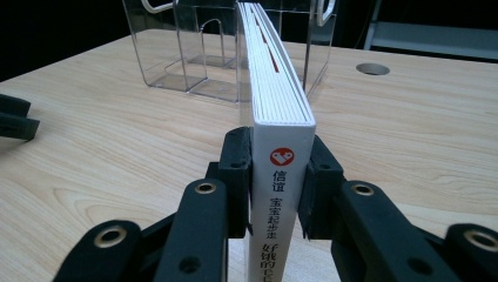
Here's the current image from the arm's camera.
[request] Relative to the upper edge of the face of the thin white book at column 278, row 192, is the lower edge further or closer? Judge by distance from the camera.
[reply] further
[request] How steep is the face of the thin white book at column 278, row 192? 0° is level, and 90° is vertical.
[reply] 83 degrees
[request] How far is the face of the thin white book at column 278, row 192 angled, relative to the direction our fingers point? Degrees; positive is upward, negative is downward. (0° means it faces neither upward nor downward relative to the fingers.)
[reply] -13
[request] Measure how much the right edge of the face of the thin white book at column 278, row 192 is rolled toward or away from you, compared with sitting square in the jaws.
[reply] 2 degrees away
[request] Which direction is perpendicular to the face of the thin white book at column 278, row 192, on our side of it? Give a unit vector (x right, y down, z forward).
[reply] (0.04, 0.52, -0.85)
